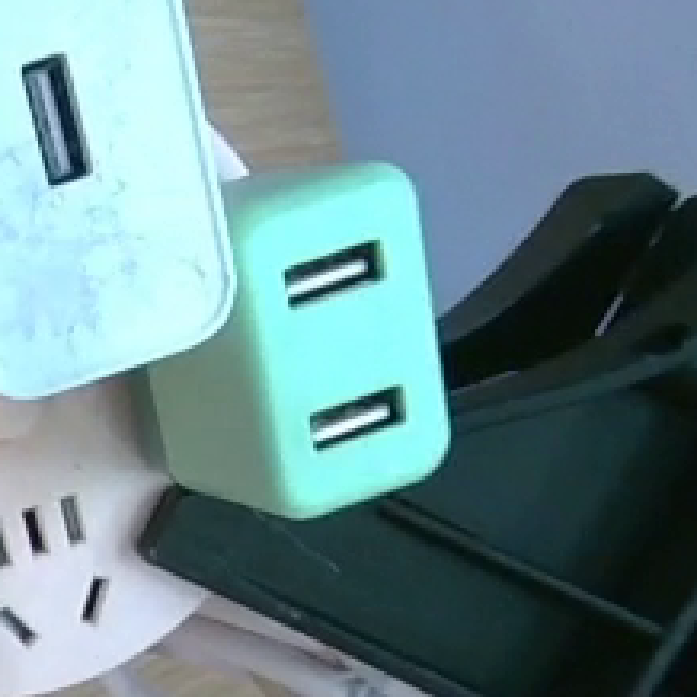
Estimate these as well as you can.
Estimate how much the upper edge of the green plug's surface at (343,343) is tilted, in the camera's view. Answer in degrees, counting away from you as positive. -6
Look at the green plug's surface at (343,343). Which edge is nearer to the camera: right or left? The left edge.
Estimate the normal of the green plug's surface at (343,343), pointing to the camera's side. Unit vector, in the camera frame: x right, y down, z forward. x=0.47, y=0.09, z=-0.88
